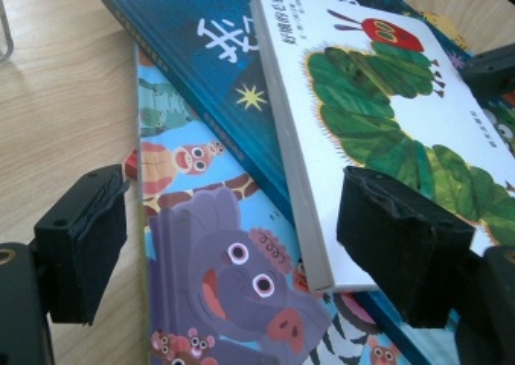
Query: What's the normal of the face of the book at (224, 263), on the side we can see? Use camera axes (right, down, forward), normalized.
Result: [0.38, -0.46, -0.80]
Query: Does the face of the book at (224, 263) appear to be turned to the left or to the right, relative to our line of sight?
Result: to the right
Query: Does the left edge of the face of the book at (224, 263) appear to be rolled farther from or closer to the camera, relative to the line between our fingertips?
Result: closer to the camera
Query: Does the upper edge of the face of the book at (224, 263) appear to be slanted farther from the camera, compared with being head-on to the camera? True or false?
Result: true
